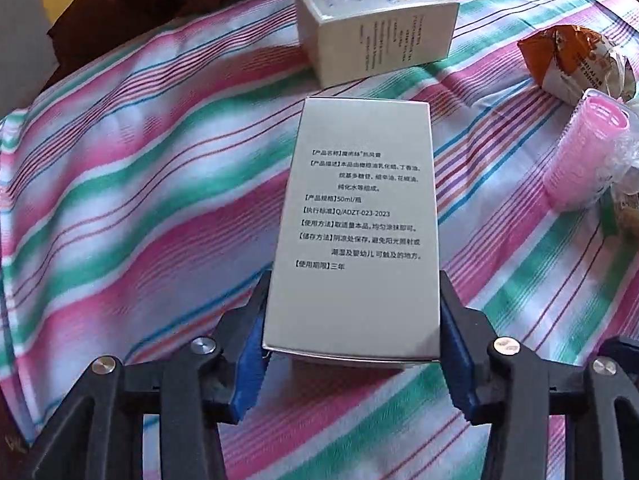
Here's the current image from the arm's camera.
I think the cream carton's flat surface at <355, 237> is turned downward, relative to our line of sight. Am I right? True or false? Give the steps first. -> Normal (right, down, forward): x=-0.08, y=-0.39, z=-0.92
Result: False
